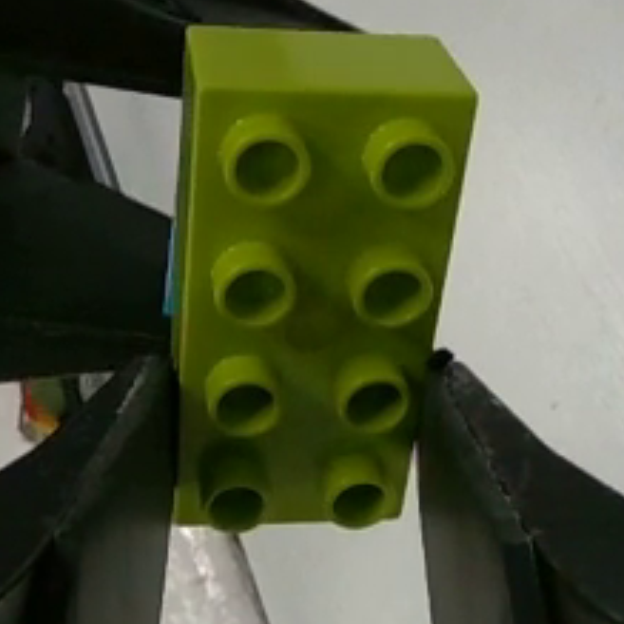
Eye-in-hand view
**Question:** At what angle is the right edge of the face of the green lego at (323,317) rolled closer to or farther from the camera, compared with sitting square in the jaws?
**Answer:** farther by 7 degrees

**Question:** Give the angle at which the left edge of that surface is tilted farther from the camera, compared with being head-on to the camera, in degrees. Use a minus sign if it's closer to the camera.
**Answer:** -8

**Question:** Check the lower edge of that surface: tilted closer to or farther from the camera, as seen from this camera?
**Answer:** farther

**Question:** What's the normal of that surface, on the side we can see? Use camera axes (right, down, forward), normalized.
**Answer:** x=0.11, y=0.51, z=-0.85

